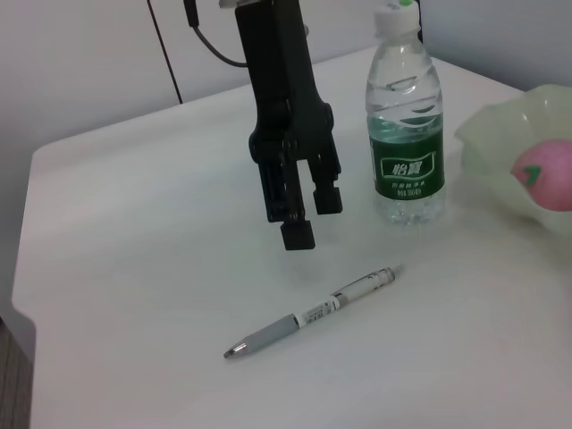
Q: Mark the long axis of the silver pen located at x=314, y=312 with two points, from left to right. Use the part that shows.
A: x=225, y=359 and x=401, y=266
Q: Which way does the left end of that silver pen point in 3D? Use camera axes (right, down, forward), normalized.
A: x=-0.87, y=0.39, z=-0.30
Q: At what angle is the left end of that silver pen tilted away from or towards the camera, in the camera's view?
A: 16 degrees towards the camera
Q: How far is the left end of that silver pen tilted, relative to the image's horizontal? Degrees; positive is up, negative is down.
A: -28
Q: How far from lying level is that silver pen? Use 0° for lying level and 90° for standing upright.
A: 0 degrees
